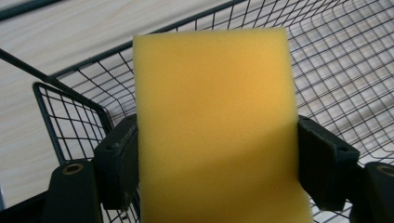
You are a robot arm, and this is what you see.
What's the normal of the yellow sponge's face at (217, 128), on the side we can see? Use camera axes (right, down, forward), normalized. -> (0.05, -0.05, -1.00)
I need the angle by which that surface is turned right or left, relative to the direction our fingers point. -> 3 deg right
